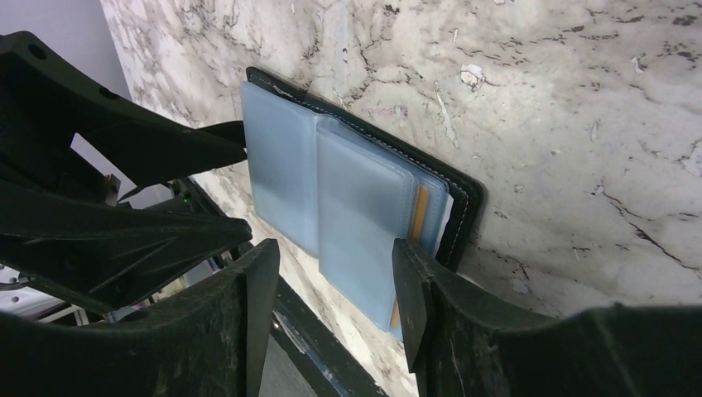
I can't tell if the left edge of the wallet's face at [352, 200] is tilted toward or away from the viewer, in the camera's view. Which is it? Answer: Away.
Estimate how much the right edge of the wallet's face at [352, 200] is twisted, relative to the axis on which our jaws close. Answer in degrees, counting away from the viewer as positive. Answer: -47
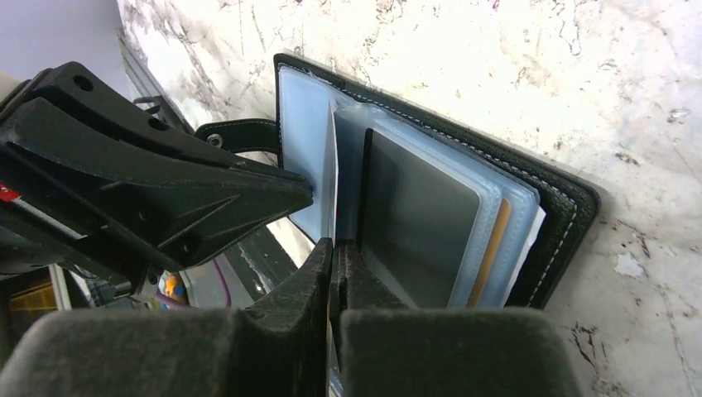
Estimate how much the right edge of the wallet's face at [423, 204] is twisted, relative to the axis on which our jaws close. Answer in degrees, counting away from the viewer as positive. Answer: -54
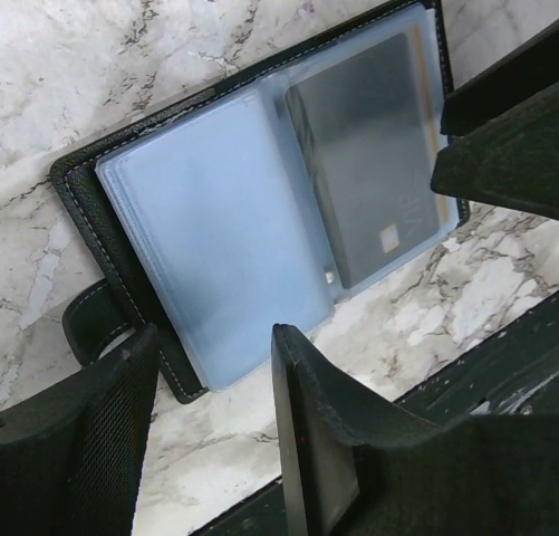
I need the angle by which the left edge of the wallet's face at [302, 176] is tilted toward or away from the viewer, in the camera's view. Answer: 34 degrees toward.
